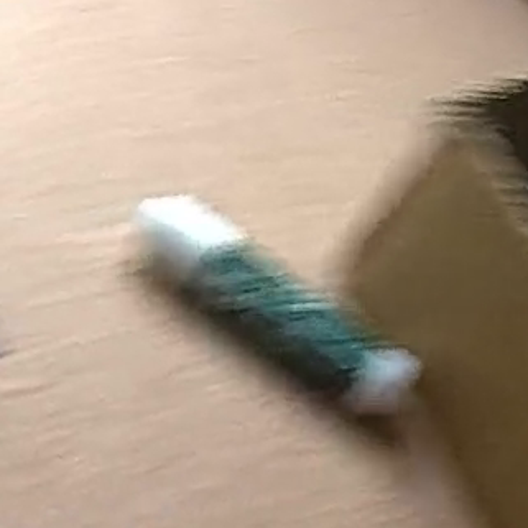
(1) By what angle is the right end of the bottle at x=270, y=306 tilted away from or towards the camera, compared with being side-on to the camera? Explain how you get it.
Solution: Ends: right x=399, y=409; left x=138, y=206
Axis, left to right (right, down, forward): x=0.80, y=0.60, z=0.01
Result: 2° away from the camera
